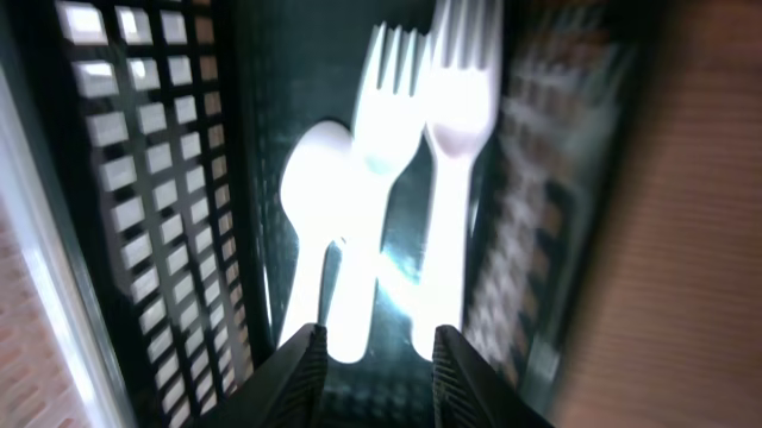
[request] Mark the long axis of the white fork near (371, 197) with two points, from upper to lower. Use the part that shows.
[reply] (401, 27) and (342, 362)
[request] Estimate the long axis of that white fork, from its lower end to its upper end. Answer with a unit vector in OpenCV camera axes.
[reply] x=0.17, y=-0.88, z=-0.45
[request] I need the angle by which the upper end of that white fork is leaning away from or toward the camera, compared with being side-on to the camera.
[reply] toward the camera by 30 degrees
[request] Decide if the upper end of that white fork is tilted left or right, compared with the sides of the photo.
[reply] right
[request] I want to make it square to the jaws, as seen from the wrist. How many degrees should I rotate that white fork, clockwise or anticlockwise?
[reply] turn it anticlockwise by 9 degrees
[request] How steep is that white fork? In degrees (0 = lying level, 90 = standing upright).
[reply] 3 degrees
